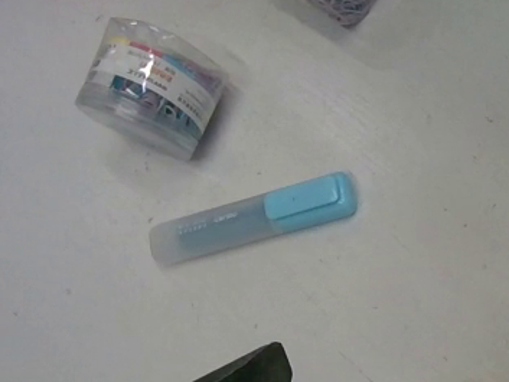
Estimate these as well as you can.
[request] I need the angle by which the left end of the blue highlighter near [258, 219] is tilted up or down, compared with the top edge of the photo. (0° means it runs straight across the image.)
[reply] down by 16°
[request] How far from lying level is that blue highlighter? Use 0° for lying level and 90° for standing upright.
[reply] 2°
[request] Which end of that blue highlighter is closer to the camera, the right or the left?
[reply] right
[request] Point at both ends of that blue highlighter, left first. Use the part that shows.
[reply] [150, 251] and [356, 191]
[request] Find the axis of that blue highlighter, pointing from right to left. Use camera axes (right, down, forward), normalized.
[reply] (-0.85, 0.29, 0.45)
